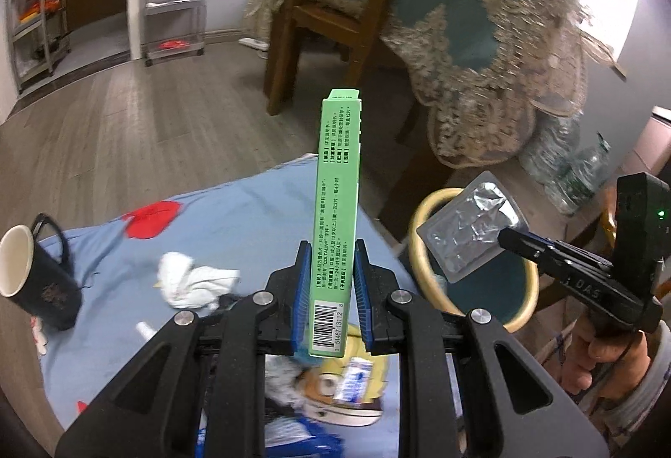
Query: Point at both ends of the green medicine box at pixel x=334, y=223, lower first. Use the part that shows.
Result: x=324, y=356 and x=344, y=88
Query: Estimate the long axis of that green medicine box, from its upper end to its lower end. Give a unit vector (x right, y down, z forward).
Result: x=-0.08, y=0.99, z=0.11
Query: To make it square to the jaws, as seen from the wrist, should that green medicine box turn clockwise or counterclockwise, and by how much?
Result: turn it 4° counterclockwise
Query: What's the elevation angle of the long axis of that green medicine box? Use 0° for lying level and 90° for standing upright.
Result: 39°
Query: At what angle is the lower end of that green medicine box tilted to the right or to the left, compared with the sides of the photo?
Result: 4° to the left
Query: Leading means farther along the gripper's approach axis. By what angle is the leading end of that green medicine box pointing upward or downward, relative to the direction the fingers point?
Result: 72° upward
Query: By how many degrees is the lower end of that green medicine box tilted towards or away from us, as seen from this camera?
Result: 7° away from us
